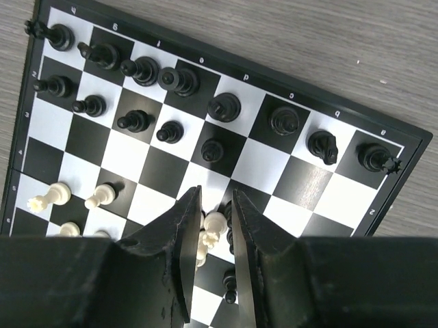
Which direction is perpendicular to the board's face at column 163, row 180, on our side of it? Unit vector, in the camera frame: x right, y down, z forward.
[-0.14, 0.23, -0.96]
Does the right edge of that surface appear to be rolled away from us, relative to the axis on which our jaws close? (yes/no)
No.
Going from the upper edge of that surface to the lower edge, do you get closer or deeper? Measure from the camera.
Deeper.
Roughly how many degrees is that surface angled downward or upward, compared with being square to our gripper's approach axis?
37 degrees up.
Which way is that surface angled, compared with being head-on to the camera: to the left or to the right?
Left.
